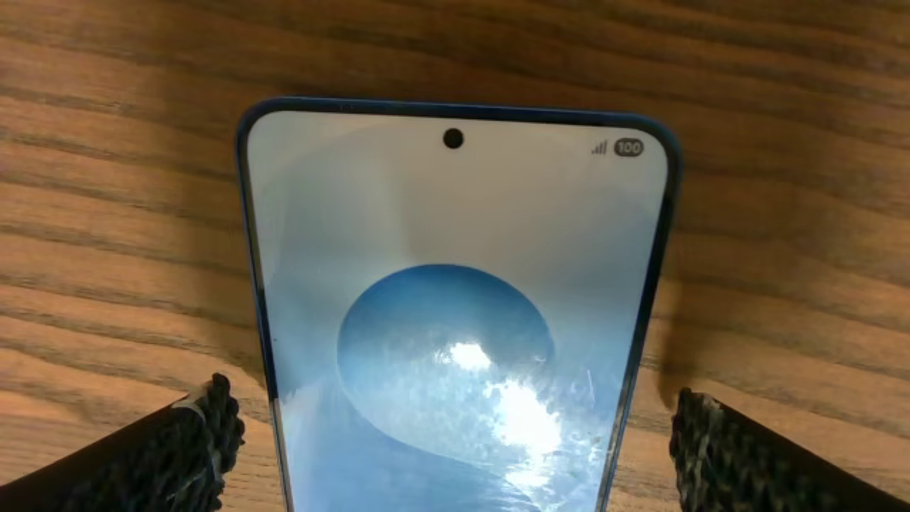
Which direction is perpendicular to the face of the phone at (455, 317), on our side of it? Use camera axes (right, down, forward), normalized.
[-0.07, 0.37, -0.93]
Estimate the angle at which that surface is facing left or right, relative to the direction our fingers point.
4° left
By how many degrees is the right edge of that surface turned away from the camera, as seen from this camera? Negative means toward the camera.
-5
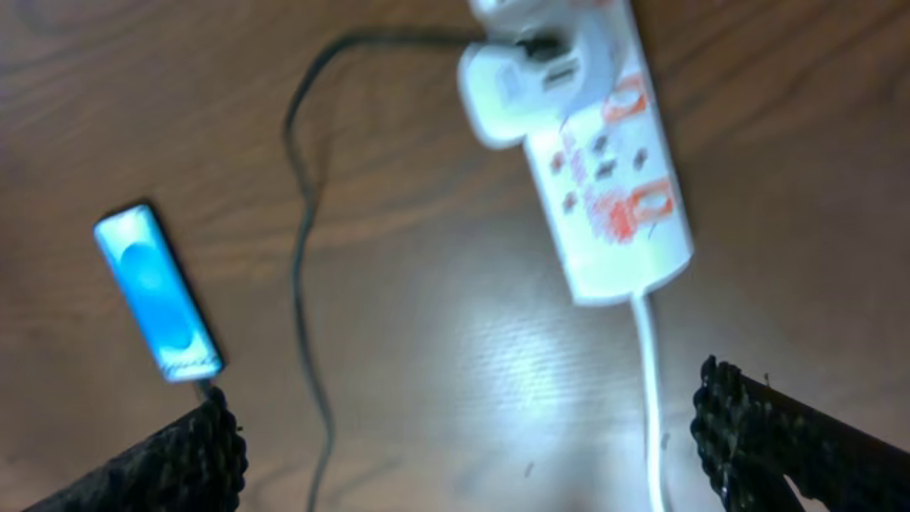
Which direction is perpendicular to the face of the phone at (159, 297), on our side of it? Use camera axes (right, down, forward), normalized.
[-0.32, 0.31, -0.90]
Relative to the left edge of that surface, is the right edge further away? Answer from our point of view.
no
